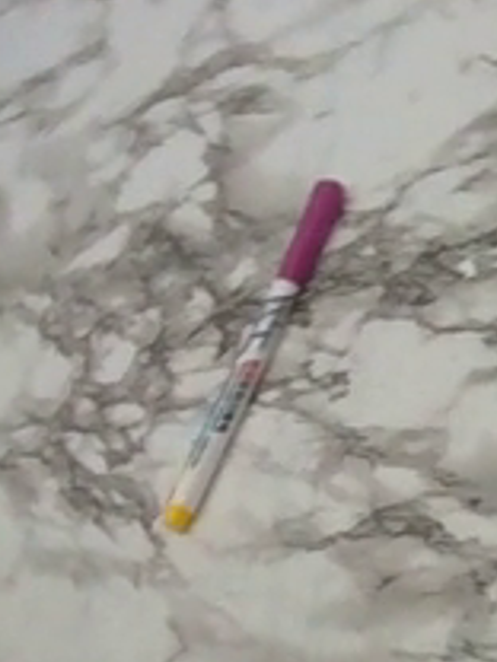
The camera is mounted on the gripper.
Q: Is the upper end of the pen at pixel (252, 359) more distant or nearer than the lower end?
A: More distant.
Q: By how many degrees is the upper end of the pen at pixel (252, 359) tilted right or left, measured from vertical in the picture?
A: 26° right.
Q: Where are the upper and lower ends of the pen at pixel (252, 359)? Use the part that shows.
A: (337, 183) and (170, 528)
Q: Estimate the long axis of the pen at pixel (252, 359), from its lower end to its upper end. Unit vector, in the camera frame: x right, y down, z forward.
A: (0.43, -0.87, 0.23)
